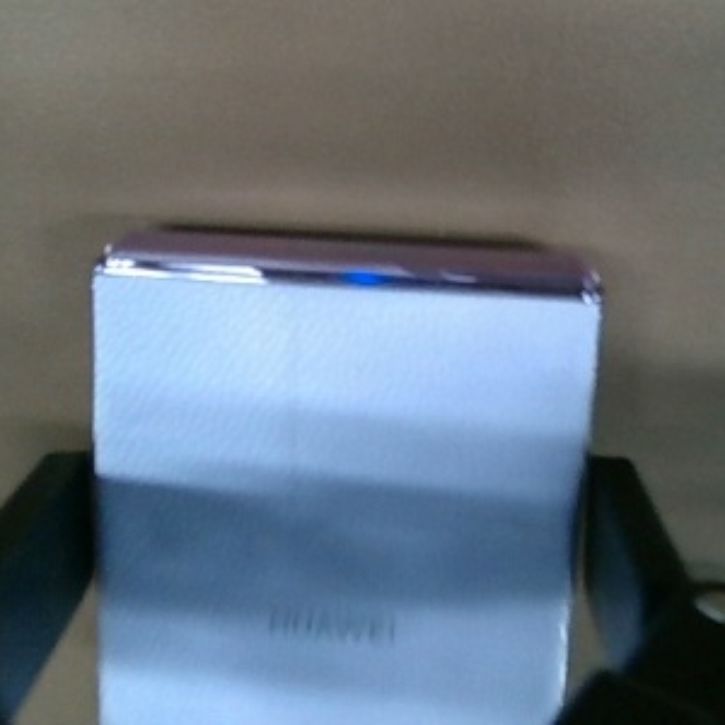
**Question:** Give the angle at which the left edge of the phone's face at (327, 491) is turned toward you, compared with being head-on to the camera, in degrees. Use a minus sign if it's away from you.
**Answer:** -6

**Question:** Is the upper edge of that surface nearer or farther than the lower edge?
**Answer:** nearer

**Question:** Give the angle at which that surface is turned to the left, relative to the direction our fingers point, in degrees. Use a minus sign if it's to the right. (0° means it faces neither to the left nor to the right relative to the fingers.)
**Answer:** 1

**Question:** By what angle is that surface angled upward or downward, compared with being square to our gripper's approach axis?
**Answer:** 2 degrees down

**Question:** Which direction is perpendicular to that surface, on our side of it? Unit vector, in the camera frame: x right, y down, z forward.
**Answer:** x=-0.06, y=0.37, z=-0.93

